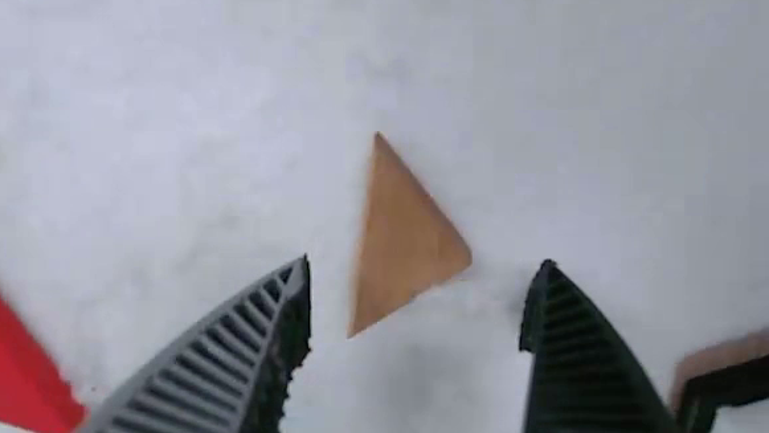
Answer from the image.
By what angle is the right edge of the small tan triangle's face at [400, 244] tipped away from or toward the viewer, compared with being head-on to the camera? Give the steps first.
Normal (right, down, forward): (-0.12, 0.39, -0.91)
Result: Toward by 6 degrees
